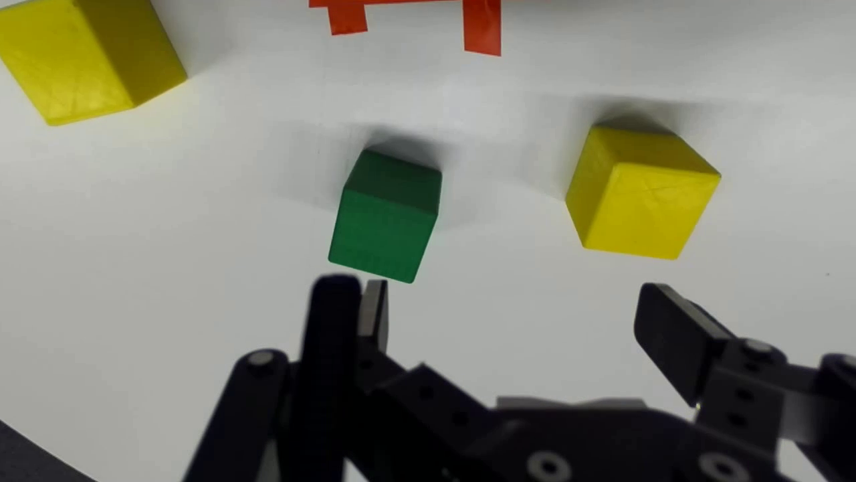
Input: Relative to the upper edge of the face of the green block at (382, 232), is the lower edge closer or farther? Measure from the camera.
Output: Farther.
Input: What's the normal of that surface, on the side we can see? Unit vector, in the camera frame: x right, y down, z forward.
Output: (-0.07, 0.55, -0.83)
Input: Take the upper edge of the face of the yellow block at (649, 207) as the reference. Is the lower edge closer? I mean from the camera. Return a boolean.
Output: False
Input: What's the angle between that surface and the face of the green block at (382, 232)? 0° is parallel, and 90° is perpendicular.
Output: 1°.
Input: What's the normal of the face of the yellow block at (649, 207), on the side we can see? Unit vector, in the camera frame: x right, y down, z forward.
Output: (-0.06, 0.55, -0.83)
